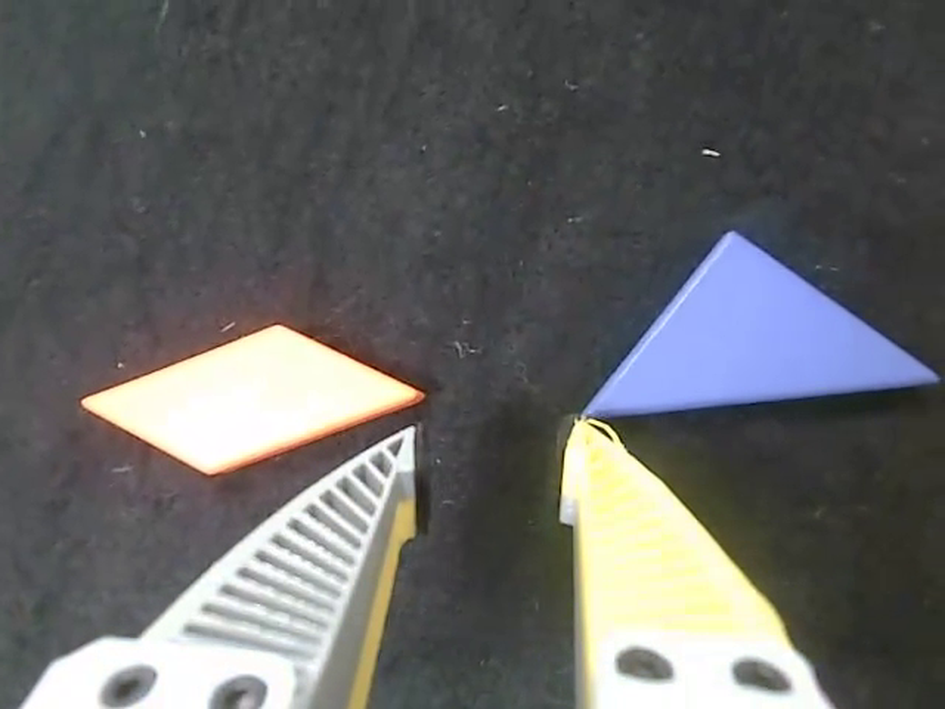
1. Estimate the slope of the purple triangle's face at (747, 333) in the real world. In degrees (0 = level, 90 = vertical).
0 deg.
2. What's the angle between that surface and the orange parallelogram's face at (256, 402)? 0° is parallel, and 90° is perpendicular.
2 deg.
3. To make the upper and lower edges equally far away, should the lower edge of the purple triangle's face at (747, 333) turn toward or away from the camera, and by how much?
Turn it 6 deg away from the camera.
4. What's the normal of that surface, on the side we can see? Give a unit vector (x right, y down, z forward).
x=-0.15, y=-0.08, z=-0.99
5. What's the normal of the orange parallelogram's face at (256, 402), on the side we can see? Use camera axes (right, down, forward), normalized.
x=-0.13, y=-0.10, z=-0.99
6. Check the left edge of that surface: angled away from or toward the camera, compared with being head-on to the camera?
Away.
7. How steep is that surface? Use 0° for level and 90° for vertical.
1 deg.
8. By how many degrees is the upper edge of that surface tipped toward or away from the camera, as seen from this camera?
2 deg away.
